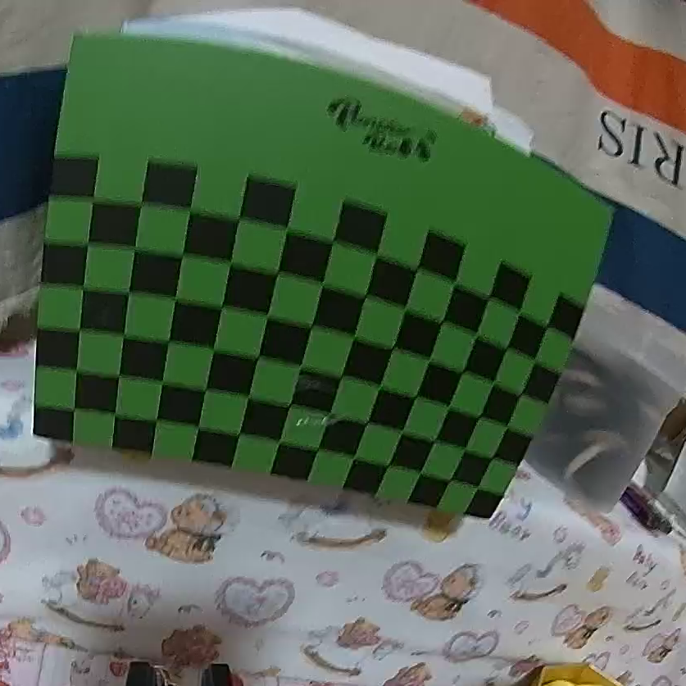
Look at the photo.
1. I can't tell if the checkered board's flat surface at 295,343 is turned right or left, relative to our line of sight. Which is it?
right
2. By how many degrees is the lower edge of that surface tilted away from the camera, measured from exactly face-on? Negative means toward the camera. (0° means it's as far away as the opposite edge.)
17
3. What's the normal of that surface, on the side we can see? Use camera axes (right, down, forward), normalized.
(0.24, 0.28, -0.93)
